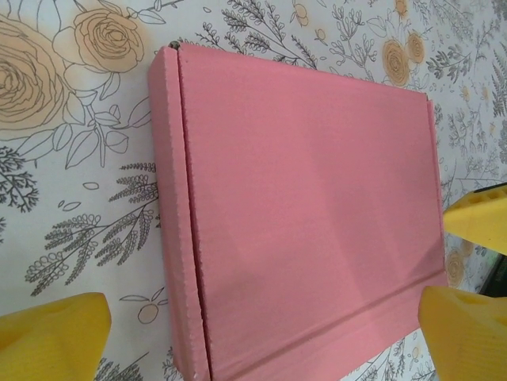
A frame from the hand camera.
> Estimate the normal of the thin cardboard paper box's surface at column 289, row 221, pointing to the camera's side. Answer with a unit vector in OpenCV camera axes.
x=0.56, y=-0.09, z=-0.82
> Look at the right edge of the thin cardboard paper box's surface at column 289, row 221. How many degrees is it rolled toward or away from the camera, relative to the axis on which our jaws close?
Away by 36°.
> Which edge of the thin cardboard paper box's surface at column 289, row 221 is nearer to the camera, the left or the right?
Left.
